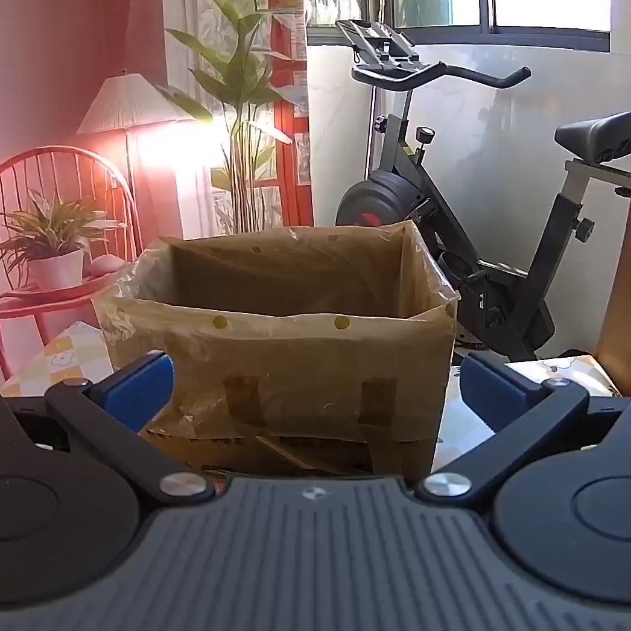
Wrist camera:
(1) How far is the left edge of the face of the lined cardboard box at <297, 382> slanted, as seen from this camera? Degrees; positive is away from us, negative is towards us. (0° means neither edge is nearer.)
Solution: 6
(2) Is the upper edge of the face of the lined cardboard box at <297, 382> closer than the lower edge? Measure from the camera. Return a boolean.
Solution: true
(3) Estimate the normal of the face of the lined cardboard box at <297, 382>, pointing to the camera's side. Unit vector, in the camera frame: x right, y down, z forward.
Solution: (-0.04, 0.52, -0.86)
